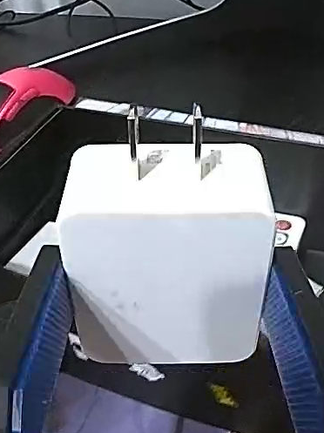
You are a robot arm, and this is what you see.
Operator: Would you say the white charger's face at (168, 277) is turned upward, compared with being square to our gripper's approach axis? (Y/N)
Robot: N
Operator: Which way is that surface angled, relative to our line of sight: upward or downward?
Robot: Down.
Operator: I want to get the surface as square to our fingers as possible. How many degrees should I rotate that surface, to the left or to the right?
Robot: Turn it 5 degrees right.
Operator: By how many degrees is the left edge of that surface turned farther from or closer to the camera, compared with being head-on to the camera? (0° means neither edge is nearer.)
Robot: 6 degrees farther.
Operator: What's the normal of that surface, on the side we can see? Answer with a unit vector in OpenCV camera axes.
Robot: (-0.08, 0.64, -0.77)
